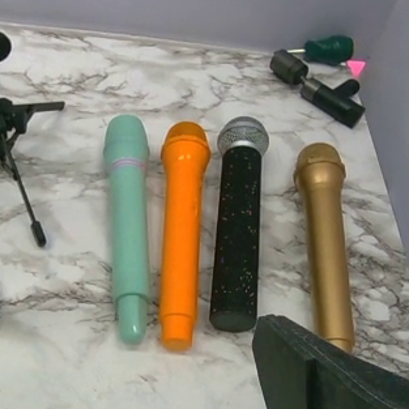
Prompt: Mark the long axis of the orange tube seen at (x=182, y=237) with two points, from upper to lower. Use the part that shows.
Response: (x=187, y=122) and (x=176, y=350)

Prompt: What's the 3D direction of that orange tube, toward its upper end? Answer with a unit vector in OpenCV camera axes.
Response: [0.02, -0.80, 0.60]

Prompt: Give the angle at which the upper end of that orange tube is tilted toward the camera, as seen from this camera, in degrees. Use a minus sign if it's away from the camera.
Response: -35

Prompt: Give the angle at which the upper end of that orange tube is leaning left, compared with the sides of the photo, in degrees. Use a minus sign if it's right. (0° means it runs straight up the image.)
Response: -3

